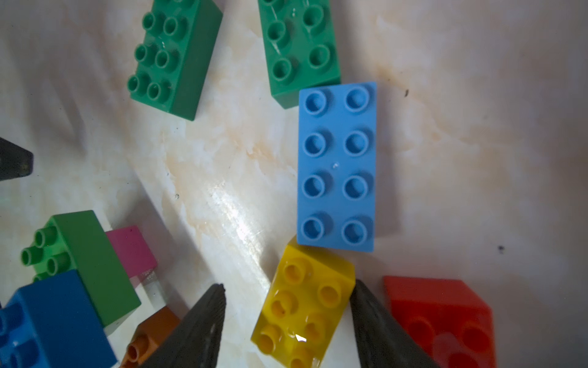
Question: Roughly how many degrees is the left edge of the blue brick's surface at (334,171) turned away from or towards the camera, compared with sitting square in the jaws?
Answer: away from the camera by 18 degrees

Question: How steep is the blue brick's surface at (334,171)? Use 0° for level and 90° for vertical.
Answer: 2 degrees

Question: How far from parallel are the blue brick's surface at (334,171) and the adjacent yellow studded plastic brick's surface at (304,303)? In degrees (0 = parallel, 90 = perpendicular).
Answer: 2 degrees

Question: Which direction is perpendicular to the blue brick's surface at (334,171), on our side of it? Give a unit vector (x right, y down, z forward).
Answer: [-0.28, 0.00, -0.96]

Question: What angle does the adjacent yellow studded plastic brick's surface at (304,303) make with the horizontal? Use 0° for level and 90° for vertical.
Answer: 2 degrees

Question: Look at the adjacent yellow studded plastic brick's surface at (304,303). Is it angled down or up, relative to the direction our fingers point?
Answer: up

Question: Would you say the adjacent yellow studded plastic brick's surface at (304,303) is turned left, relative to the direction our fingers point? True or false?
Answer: true

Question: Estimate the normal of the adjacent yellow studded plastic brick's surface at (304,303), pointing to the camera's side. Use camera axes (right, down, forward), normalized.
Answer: [-0.26, -0.03, -0.96]

